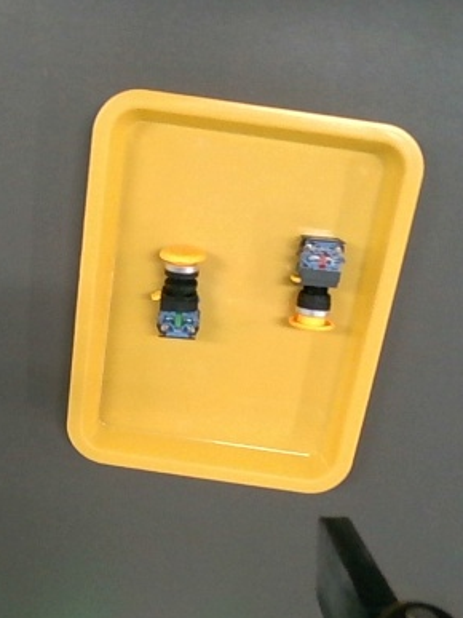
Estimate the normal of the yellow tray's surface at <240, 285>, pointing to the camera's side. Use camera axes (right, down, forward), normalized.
x=0.04, y=0.28, z=-0.96
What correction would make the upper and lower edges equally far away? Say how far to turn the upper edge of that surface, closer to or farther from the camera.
Turn it 14° farther from the camera
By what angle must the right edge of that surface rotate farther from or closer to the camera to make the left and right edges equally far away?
Turn it 3° closer to the camera
